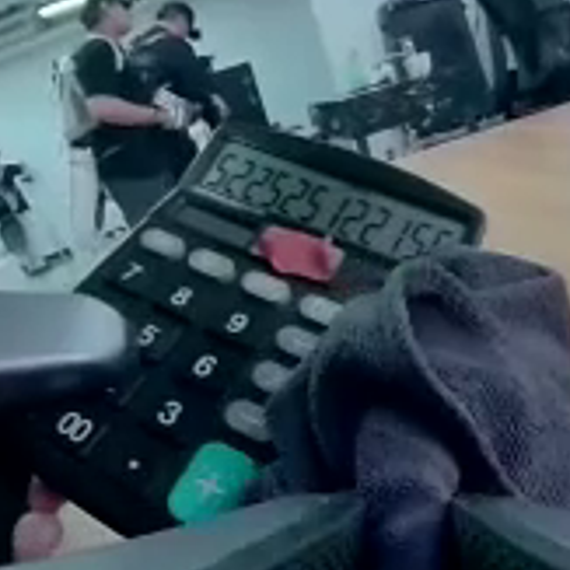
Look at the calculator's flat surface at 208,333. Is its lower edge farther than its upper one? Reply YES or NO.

NO

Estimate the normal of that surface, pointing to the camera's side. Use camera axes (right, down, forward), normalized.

x=-0.05, y=-0.60, z=-0.80

